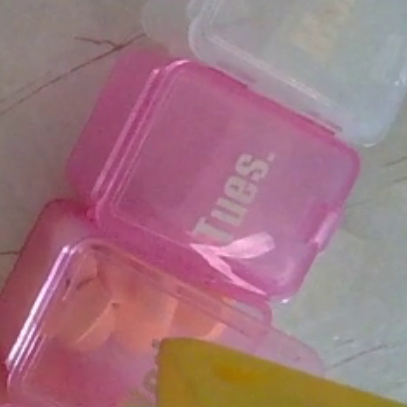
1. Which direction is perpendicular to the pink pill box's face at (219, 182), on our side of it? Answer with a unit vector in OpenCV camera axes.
x=0.41, y=0.31, z=-0.86
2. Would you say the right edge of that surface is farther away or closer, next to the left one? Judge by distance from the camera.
Farther away.
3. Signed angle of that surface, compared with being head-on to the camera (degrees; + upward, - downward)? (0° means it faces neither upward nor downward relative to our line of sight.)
-18
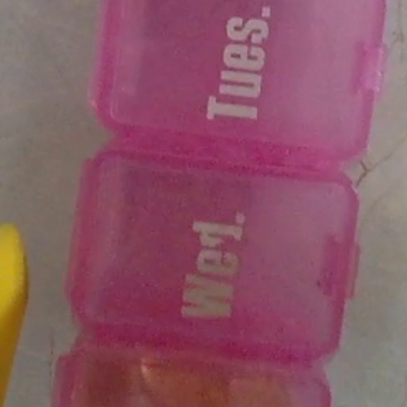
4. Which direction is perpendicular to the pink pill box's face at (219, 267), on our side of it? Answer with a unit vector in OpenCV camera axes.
x=-0.01, y=0.28, z=-0.96
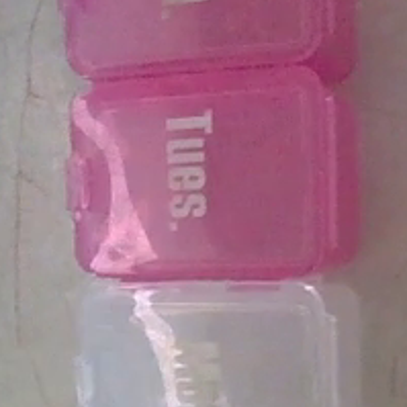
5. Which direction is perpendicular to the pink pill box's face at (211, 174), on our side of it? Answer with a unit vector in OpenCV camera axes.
x=-0.42, y=-0.01, z=-0.91
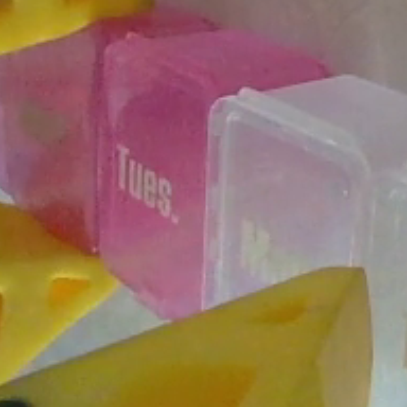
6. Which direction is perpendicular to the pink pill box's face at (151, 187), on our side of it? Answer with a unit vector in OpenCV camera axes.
x=-0.80, y=0.22, z=-0.56
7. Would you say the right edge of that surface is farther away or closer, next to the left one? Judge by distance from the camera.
Closer.
